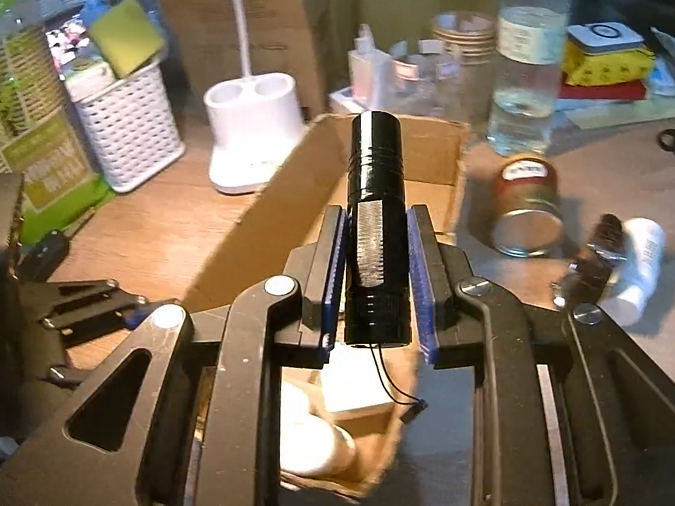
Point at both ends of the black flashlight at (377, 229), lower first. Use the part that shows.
(375, 348) and (379, 110)

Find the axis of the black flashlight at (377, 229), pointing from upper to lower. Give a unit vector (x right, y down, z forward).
x=-0.07, y=0.94, z=-0.32

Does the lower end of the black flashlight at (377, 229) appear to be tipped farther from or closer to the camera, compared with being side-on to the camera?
Closer to the camera.

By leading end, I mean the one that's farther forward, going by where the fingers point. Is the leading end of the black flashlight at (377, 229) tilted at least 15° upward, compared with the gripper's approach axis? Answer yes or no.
Yes.

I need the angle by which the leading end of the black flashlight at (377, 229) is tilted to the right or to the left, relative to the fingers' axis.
2° to the right.

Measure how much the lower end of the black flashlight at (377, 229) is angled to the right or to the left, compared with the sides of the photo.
1° to the left.

